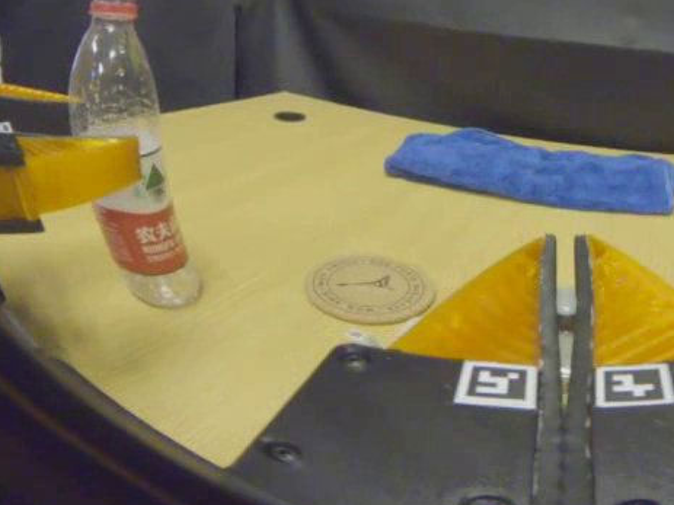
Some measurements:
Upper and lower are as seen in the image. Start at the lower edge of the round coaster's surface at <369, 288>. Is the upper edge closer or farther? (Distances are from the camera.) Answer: Farther.
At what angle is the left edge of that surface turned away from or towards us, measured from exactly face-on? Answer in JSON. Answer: {"direction": "away", "degrees": 4}
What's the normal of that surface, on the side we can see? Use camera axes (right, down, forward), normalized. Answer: (-0.04, -0.86, -0.51)
